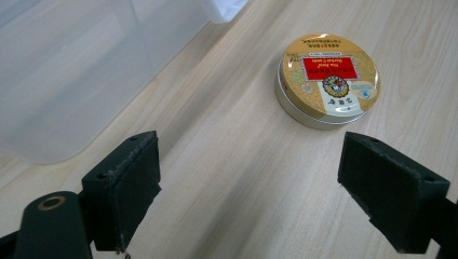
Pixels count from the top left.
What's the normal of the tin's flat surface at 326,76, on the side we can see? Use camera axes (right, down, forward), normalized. x=0.09, y=-0.38, z=-0.92
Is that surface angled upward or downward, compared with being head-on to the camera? Upward
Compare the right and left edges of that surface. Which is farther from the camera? The right edge
